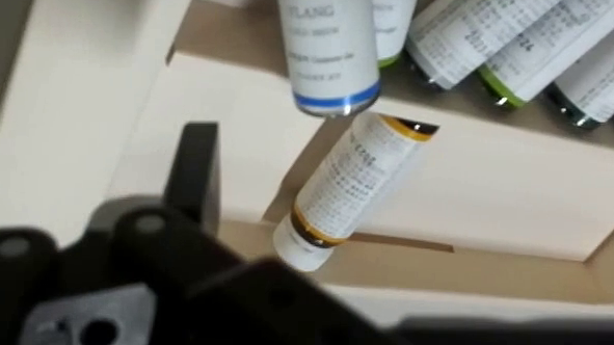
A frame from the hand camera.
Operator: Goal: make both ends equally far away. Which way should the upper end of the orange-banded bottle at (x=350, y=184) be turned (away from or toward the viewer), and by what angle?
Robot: Turn it 35 degrees away from the viewer.
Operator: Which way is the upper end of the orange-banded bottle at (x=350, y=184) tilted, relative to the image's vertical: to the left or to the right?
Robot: Right.
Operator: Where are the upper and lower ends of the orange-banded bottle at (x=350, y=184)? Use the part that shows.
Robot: (x=414, y=107) and (x=285, y=263)
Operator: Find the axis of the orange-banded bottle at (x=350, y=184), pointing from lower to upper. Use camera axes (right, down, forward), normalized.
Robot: (0.50, -0.64, -0.58)
